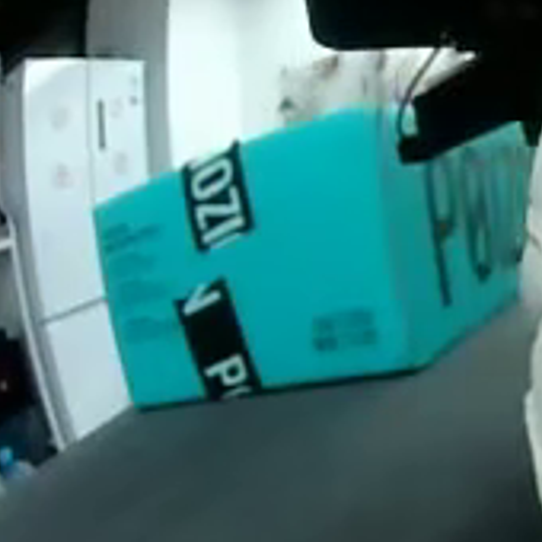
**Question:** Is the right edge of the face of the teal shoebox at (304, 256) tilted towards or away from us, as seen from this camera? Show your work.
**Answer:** Normal (right, down, forward): [-0.58, 0.20, -0.79]
Result: towards us

